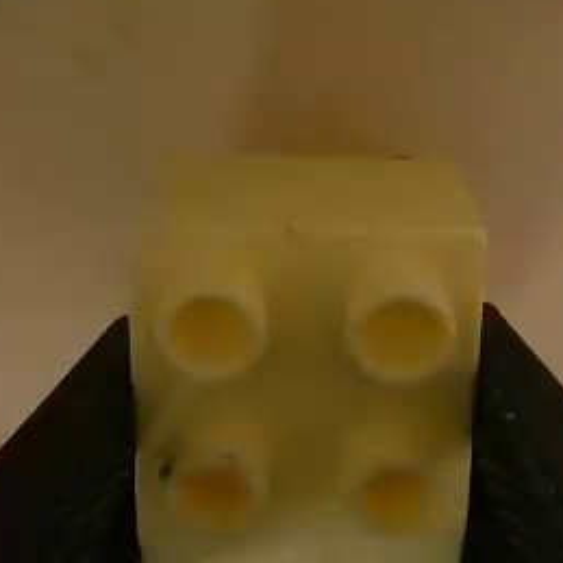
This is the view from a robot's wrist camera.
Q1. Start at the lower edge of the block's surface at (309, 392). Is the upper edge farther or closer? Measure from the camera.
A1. Closer.

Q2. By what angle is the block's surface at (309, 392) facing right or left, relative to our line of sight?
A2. 3 degrees right.

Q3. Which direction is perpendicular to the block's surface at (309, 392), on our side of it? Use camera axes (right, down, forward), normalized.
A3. [0.01, 0.35, -0.93]

